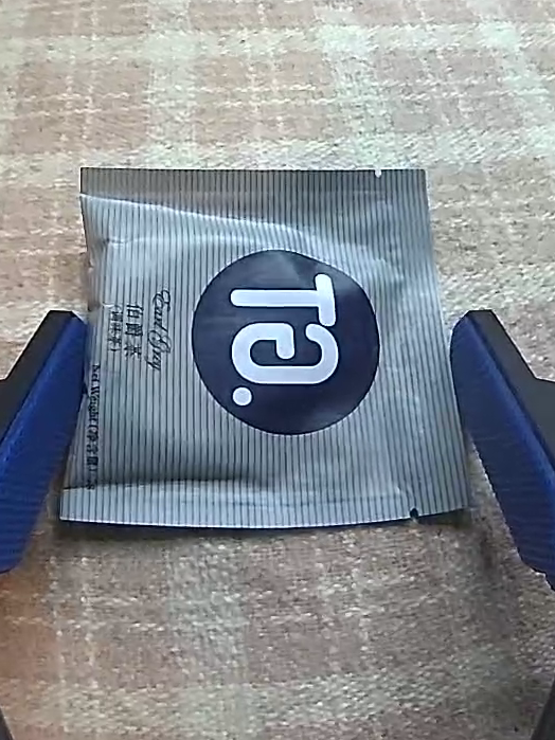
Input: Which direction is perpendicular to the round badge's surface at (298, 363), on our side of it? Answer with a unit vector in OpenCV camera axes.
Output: [0.18, -0.07, -0.98]
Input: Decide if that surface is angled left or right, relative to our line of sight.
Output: right
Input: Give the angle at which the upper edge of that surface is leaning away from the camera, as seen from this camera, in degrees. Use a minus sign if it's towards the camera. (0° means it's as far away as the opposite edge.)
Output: 5
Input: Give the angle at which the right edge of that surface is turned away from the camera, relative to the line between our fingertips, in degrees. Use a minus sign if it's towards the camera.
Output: 9
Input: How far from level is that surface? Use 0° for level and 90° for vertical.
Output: 15°
